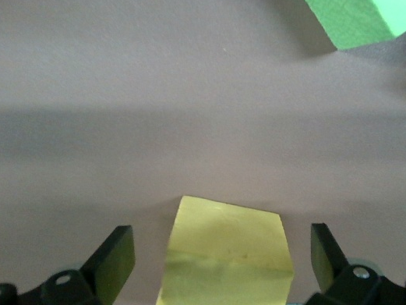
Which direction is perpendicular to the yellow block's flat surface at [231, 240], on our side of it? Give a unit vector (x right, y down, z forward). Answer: (0.18, -0.94, -0.28)
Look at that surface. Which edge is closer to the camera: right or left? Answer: left
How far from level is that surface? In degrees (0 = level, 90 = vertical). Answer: 90 degrees
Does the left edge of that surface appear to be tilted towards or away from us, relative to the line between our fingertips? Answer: towards
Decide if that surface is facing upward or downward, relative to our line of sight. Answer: up
